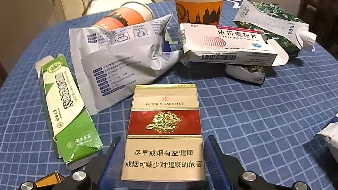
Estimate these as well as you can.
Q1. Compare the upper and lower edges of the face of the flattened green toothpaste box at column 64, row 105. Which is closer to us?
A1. Lower

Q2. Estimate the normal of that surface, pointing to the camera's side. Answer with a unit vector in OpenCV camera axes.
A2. (-0.03, -0.71, -0.70)

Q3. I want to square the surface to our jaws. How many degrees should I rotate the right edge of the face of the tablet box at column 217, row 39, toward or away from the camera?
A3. 0°

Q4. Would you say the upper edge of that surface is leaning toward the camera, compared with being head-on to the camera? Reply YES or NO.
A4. NO

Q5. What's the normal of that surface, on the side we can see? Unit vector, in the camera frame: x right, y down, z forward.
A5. (0.03, -0.65, -0.76)

